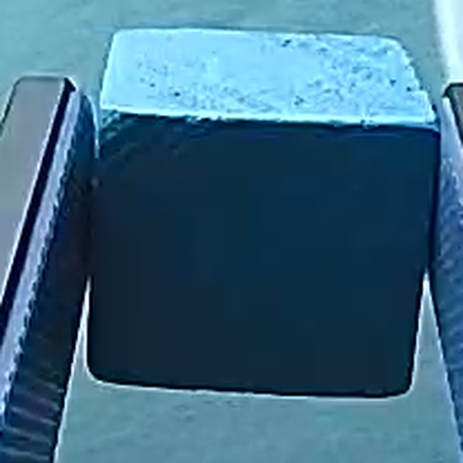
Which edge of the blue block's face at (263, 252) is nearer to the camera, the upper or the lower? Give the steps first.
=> Normal (right, down, forward): [0.00, 0.51, -0.86]
Result: upper
